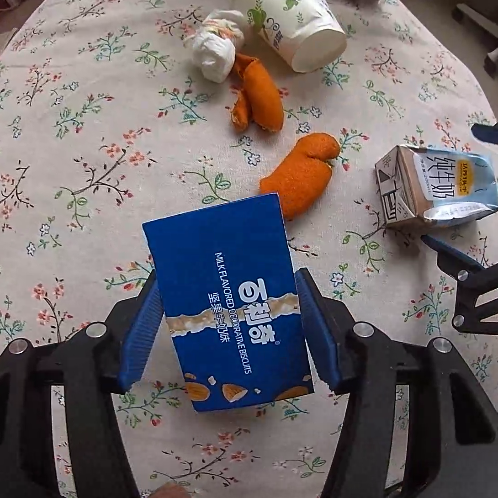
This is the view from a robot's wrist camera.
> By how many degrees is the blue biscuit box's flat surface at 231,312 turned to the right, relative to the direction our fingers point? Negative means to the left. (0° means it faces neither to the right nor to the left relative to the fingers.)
-6
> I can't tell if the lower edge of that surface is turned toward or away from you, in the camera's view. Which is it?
Away.
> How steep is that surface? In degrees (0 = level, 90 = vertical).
13°.
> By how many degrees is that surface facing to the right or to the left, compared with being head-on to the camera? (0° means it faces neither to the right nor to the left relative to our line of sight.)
4° left.
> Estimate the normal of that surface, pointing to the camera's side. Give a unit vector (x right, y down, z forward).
x=-0.01, y=0.07, z=-1.00
